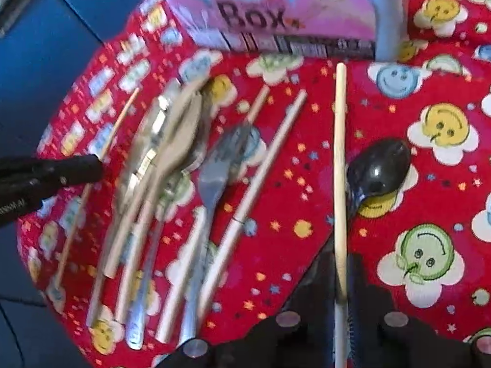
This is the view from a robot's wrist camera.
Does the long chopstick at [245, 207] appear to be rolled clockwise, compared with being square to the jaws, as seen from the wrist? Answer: yes
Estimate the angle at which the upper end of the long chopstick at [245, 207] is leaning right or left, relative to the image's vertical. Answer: 25 degrees right
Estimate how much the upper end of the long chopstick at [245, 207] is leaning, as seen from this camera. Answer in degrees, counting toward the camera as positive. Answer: -5
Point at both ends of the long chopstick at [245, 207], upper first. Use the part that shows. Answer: [305, 91] and [194, 326]
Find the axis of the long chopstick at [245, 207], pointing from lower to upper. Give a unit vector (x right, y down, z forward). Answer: (0.45, -0.88, 0.14)
